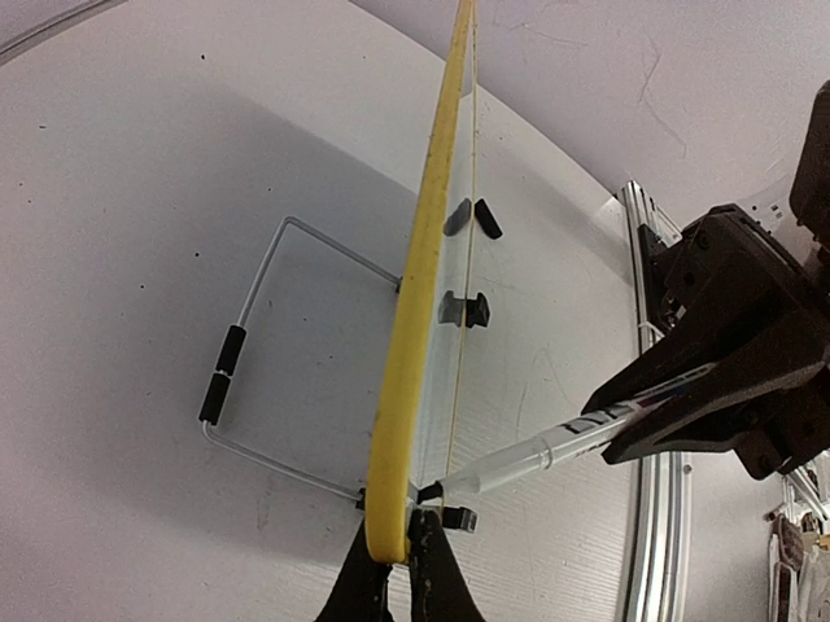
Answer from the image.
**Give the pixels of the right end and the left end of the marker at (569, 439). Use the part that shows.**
(714, 363) and (418, 500)

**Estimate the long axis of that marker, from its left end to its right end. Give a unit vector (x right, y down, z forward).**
x=0.93, y=-0.24, z=0.27

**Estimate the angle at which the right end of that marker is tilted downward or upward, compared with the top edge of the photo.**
Up by 25 degrees.

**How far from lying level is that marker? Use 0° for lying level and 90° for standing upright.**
21 degrees.

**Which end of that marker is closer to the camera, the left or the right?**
Left.

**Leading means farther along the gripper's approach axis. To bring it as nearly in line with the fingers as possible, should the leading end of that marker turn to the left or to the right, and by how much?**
Turn it left by 71 degrees.

